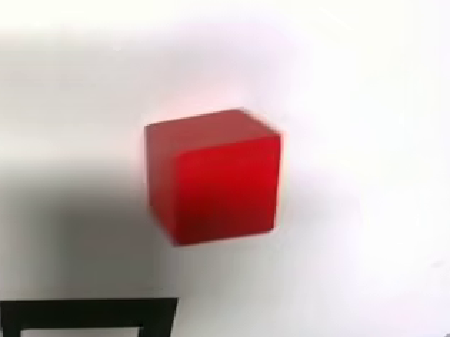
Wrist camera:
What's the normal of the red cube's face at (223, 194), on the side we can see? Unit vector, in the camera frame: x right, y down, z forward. (0.36, 0.33, -0.87)
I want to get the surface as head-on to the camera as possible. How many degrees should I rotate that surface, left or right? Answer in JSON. {"turn": "left", "degrees": 23}
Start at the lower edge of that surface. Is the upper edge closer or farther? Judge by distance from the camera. closer
